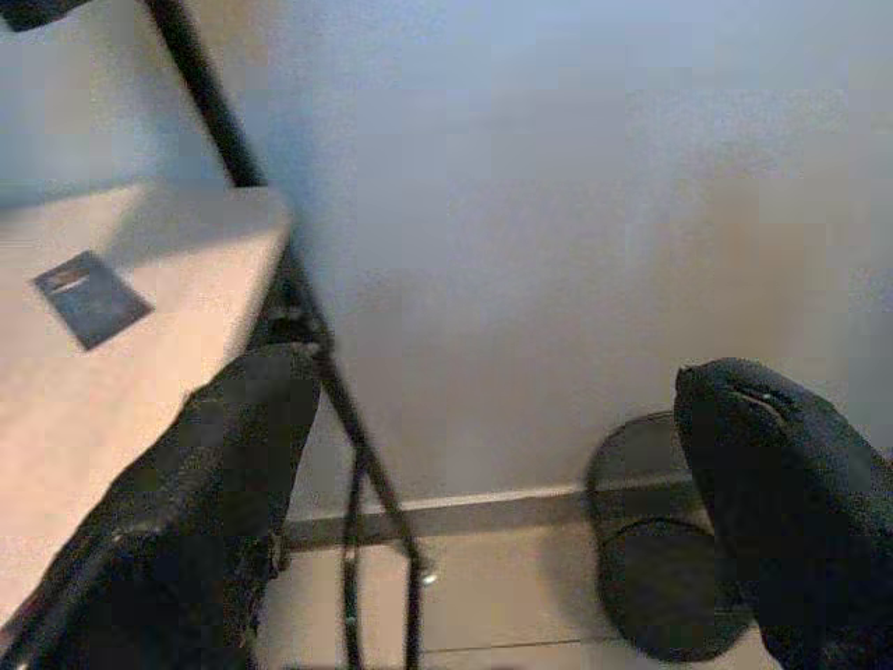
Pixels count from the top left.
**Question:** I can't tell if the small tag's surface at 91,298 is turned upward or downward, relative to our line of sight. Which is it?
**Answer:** Up

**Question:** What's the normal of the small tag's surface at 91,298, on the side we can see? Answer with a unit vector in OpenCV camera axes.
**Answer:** x=-0.21, y=-0.67, z=-0.71

